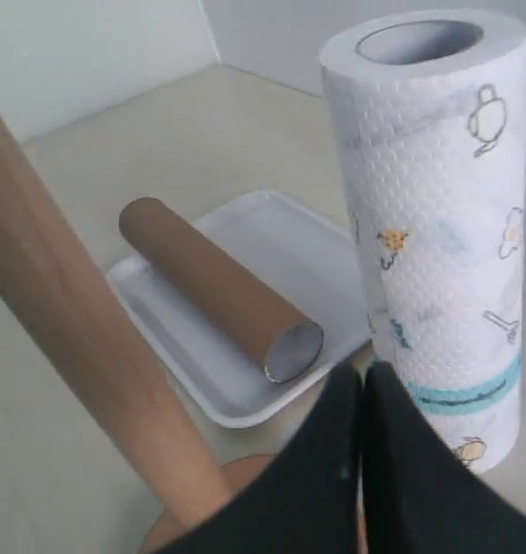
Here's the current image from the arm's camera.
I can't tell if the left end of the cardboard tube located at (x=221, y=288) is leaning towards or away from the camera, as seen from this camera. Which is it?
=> away from the camera
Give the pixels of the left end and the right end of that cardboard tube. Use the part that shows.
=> (x=127, y=205) and (x=308, y=366)
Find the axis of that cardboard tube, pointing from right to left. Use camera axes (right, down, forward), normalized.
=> [-0.53, -0.43, 0.73]
